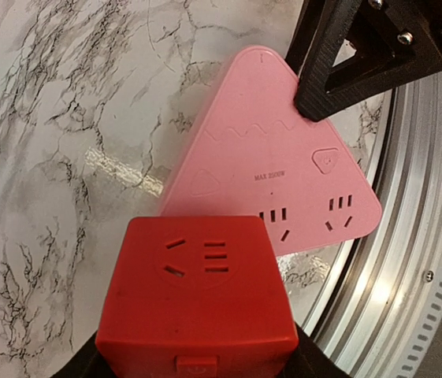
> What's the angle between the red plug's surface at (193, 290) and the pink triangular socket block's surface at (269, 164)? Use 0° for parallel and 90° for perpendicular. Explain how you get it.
Normal (right, down, forward): (0.05, -0.86, -0.50)
Other normal: (0.08, 0.35, -0.93)
Result: 81°
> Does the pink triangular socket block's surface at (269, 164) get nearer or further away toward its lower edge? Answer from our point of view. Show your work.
Normal (right, down, forward): (0.08, 0.35, -0.93)
Result: Further away
